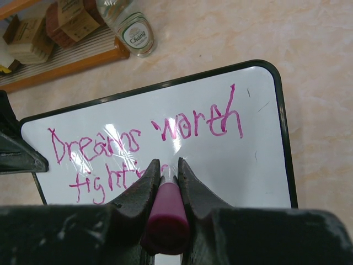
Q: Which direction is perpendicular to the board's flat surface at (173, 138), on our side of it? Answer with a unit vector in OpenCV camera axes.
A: x=-0.26, y=0.23, z=-0.94
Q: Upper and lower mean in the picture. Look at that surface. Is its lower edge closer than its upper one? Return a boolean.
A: false
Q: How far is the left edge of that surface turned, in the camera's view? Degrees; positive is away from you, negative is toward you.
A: 17
